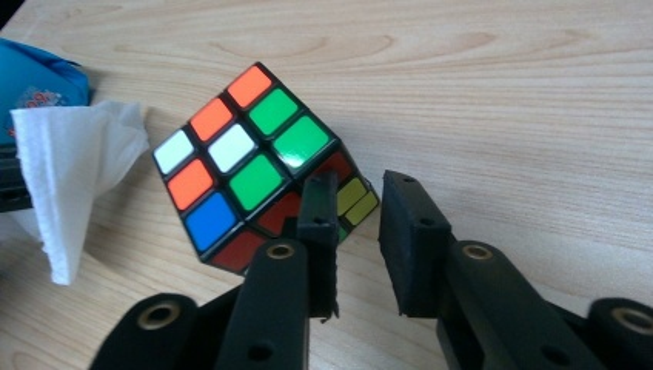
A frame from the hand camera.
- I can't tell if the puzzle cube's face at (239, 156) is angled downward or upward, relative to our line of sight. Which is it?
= Up
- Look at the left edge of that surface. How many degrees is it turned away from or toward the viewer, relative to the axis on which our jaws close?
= 14 deg away
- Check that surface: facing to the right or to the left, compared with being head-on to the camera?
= Left
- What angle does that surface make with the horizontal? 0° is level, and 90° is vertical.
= 7 deg
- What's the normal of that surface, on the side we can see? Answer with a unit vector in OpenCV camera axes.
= (-0.23, -0.42, -0.88)
